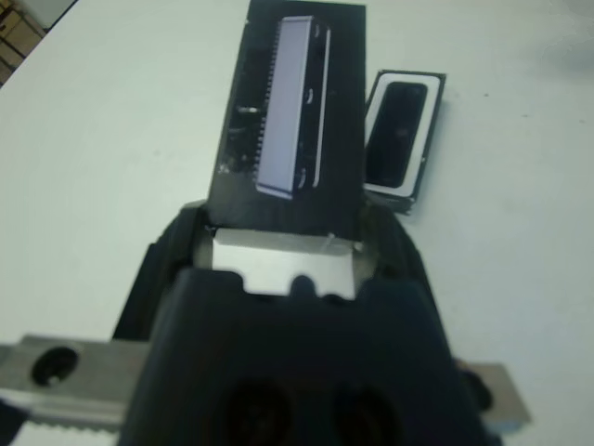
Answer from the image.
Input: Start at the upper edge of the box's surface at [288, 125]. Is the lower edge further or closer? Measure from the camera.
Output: closer
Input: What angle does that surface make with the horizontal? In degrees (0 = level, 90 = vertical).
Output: 13°
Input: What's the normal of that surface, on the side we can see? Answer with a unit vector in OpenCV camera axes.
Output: x=0.03, y=-0.29, z=-0.96
